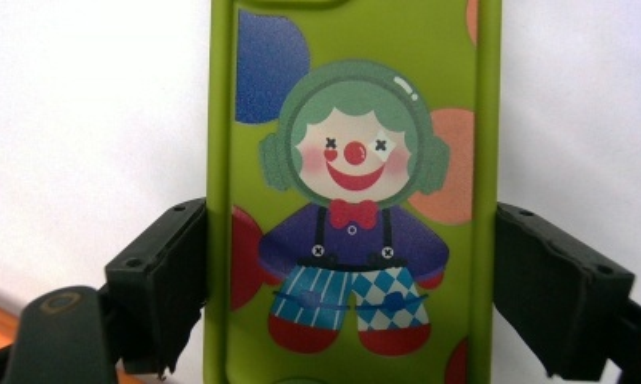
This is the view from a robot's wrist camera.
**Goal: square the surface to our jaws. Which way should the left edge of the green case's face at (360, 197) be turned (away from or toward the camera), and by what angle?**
Turn it toward the camera by 2°

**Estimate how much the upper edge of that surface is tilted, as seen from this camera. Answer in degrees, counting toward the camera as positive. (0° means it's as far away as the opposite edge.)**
1

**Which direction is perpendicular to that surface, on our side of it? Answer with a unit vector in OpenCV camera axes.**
(0.00, 0.00, -1.00)

